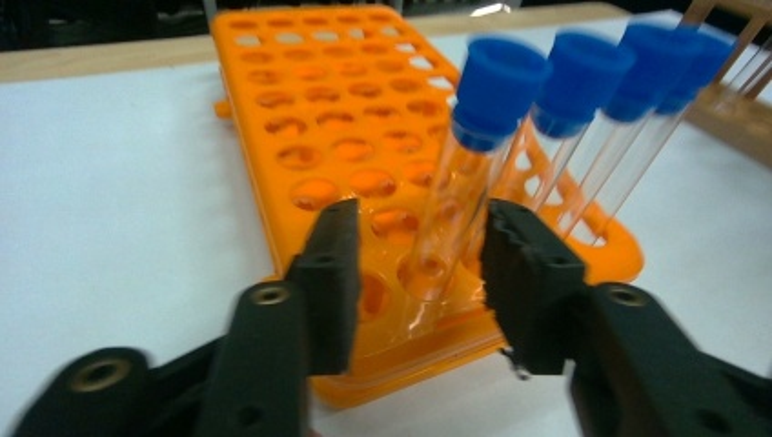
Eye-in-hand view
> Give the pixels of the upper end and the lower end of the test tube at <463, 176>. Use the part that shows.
<513, 41> and <418, 299>
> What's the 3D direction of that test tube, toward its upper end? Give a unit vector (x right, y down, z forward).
(0.12, -0.65, -0.75)
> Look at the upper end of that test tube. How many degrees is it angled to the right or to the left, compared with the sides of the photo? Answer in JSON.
{"direction": "right", "degrees": 20}
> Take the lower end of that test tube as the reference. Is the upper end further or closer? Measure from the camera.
closer
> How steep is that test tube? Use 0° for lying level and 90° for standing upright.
87 degrees
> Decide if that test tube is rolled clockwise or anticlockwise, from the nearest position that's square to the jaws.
clockwise
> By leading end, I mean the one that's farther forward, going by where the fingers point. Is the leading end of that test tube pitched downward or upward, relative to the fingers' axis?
down
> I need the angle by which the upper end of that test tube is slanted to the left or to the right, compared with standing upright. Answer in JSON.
{"direction": "right", "degrees": 2}
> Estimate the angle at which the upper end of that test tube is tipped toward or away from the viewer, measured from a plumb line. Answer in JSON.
{"direction": "toward", "degrees": 2}
